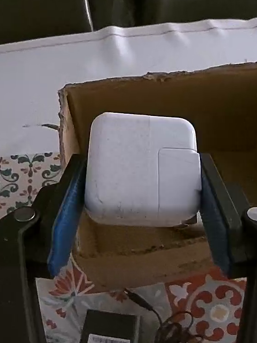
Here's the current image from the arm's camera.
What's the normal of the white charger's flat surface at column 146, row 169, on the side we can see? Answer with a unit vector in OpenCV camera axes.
(0.07, -0.25, -0.96)
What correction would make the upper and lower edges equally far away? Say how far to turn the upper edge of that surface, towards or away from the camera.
Turn it towards the camera by 15 degrees
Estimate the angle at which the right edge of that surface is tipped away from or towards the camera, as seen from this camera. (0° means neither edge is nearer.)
Away by 8 degrees
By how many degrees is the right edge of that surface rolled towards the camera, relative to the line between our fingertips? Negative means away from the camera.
-5
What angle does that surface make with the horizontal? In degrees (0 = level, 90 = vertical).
17 degrees
